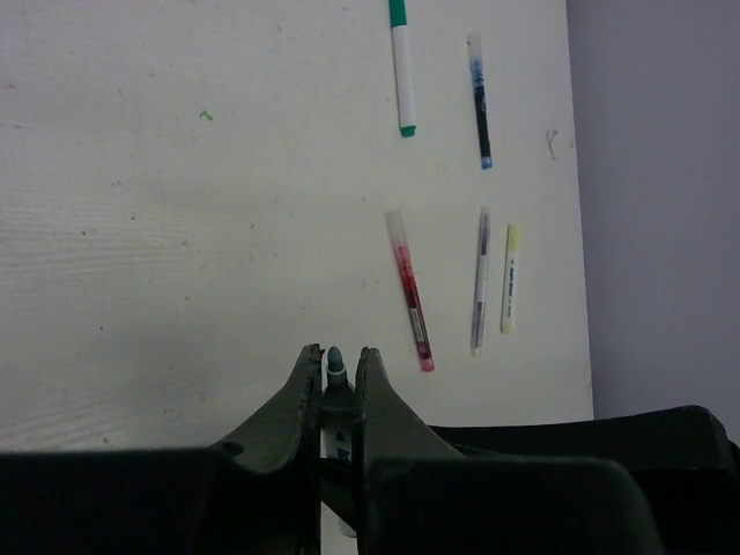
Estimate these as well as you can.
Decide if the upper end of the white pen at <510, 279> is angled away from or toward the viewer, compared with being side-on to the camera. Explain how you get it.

Ends: upper <514, 224>; lower <507, 333>
Axis, lower to upper (right, down, forward): [0.15, -0.96, 0.25]
Result: Away from the viewer

